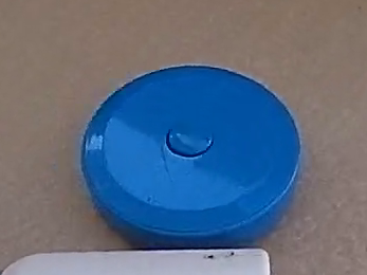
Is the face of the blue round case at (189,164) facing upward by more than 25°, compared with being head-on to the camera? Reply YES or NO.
YES
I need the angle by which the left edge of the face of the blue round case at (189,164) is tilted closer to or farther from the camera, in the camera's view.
Farther from the camera by 4°.
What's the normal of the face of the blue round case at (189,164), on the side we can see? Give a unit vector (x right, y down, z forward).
[-0.07, -0.59, -0.80]
